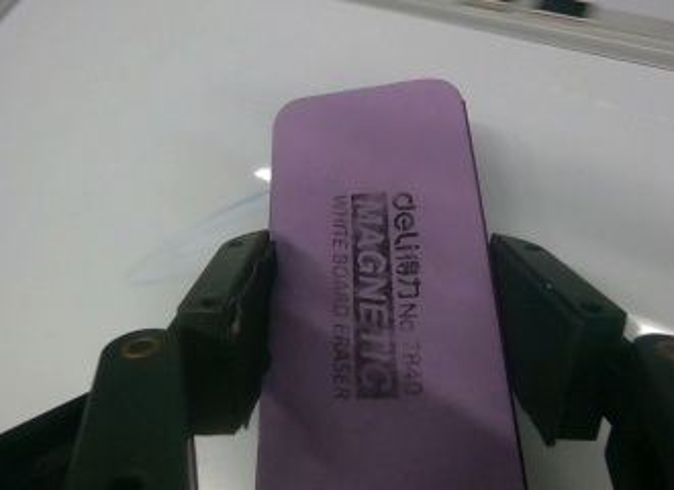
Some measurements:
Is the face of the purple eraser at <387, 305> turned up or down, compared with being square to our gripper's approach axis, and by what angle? up by 38 degrees
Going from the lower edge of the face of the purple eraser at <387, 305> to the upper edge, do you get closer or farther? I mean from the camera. farther
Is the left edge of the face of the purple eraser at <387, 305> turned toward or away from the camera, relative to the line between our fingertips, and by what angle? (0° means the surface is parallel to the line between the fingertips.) away by 10 degrees
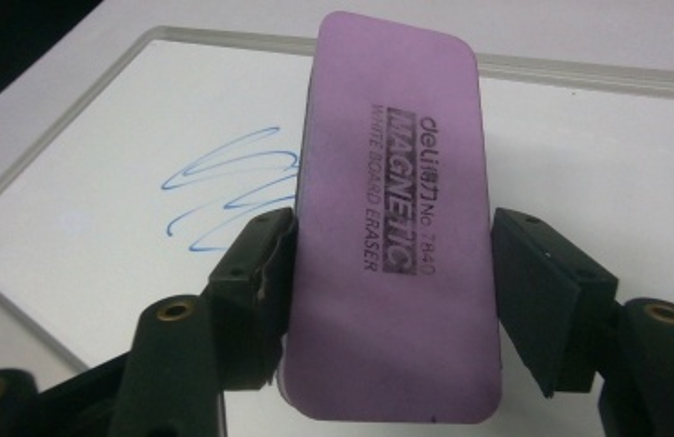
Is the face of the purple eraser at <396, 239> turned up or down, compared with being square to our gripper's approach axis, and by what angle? up by 37 degrees
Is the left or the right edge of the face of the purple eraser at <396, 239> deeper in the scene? right
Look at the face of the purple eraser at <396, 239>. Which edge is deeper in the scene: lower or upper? upper
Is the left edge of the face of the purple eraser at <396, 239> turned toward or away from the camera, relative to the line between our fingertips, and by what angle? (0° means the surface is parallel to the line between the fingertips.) toward by 7 degrees
